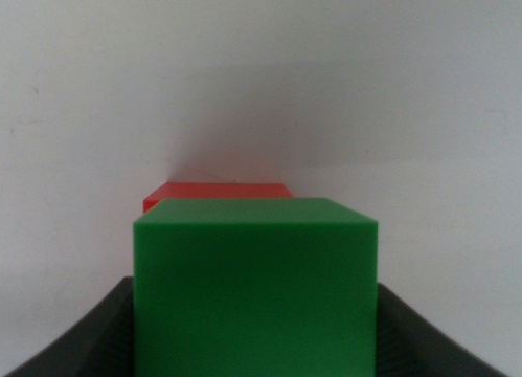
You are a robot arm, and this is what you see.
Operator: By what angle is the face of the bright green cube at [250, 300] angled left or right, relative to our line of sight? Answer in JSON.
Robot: {"direction": "right", "degrees": 4}
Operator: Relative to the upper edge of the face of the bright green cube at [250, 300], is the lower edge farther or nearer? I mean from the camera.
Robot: Farther.
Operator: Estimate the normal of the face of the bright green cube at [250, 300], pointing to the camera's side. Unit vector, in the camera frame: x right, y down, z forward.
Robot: (0.09, 0.08, -0.99)
